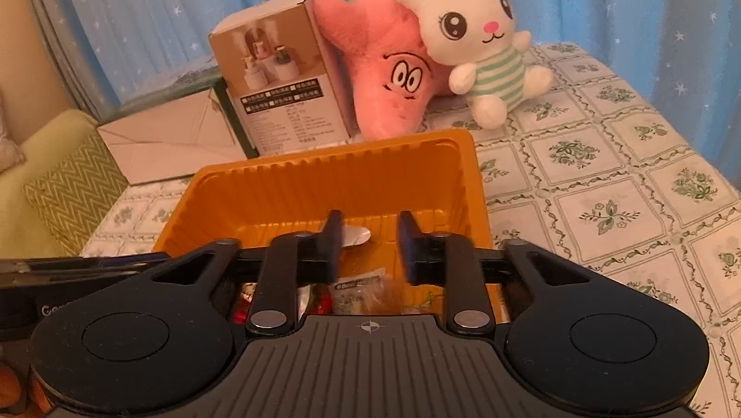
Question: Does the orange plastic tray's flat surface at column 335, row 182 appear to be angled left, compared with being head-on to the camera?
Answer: Yes.

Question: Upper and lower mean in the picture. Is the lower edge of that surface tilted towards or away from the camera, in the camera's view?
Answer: Away.

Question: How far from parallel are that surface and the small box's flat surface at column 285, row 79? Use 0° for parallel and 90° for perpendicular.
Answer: 9°.

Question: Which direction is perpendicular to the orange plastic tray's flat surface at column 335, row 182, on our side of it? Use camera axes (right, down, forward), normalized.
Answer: [-0.16, 0.60, -0.78]

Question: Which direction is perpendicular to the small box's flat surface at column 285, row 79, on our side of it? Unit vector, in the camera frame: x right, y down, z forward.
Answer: [-0.06, 0.70, -0.72]

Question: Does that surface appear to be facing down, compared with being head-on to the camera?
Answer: Yes.

